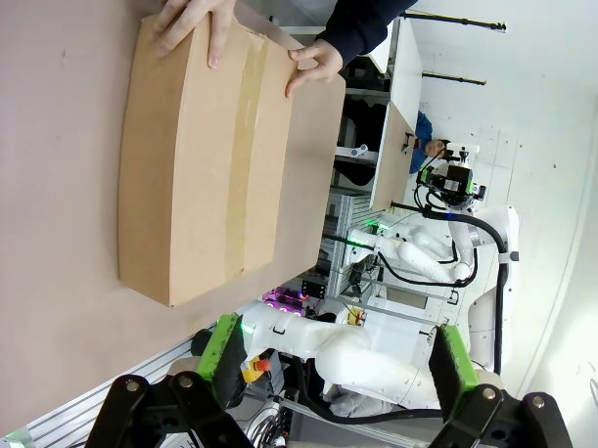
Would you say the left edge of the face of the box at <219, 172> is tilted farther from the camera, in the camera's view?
no
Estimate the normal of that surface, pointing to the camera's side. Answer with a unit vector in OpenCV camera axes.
[0.89, 0.20, -0.41]
